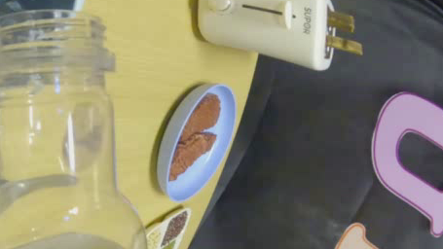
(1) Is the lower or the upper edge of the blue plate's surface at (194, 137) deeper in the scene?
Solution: the lower edge
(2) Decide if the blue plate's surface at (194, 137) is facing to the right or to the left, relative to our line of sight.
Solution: to the right
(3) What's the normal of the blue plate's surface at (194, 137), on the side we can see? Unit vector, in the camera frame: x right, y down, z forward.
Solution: (0.88, 0.35, -0.34)
